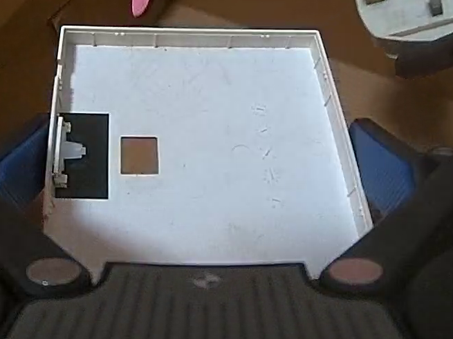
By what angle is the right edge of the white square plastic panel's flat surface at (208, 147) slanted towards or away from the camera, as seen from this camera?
5 degrees away
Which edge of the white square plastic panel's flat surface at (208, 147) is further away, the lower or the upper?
Upper
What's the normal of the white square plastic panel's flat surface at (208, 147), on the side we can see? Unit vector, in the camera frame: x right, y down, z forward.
x=0.11, y=-0.39, z=-0.91
